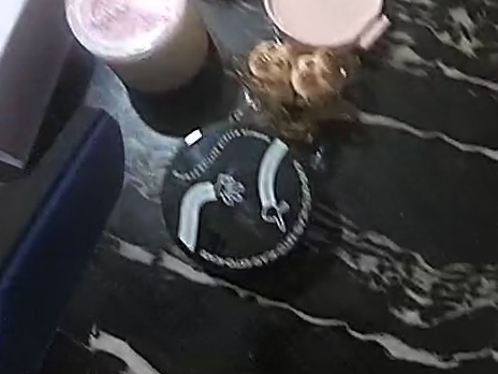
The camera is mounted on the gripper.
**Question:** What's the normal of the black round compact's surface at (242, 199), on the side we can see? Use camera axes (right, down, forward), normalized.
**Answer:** (-0.14, -0.18, -0.97)

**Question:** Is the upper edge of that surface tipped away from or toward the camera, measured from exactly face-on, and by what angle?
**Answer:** Away by 10°

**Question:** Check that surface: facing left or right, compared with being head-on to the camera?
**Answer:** Left

